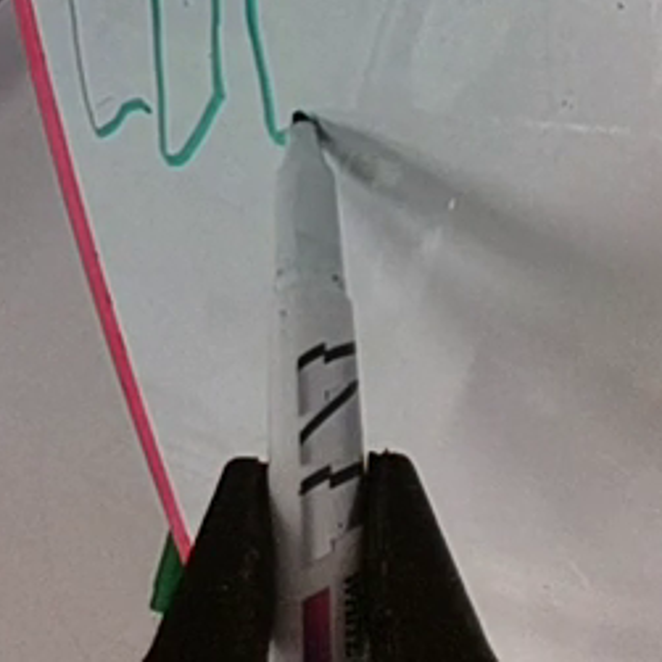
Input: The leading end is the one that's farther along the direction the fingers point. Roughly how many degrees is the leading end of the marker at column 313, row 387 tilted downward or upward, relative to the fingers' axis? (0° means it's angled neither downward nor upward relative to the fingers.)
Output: 6° upward
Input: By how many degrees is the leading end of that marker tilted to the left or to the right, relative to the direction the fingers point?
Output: 3° to the left
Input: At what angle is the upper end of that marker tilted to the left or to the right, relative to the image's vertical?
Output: 3° to the left
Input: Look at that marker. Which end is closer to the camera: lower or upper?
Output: the lower end
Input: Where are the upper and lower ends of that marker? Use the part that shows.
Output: column 300, row 114 and column 328, row 661
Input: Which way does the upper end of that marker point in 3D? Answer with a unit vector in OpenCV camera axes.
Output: [-0.05, -0.78, 0.62]
